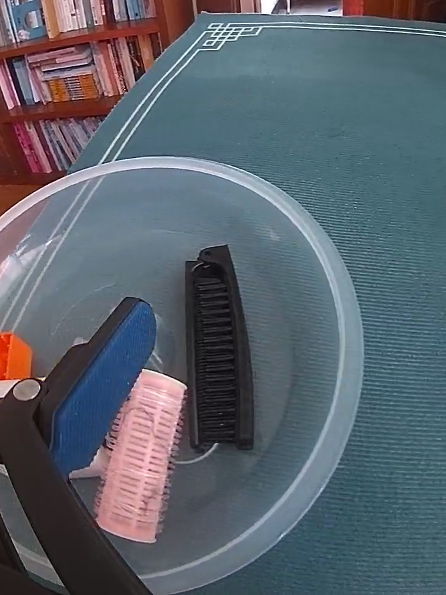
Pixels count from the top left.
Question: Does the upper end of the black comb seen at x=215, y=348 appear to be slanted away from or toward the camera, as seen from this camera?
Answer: away from the camera

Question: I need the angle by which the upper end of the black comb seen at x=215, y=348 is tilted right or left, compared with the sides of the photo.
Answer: left by 4 degrees

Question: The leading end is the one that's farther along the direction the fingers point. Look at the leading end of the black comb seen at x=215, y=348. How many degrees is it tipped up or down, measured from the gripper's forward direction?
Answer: up by 26 degrees

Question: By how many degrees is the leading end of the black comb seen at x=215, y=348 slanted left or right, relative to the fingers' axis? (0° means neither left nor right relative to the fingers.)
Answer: left by 13 degrees

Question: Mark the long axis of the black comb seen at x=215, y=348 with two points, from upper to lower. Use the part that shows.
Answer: x=211, y=245 and x=224, y=450

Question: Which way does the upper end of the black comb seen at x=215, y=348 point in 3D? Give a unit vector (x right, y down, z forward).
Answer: (-0.04, -0.83, 0.56)

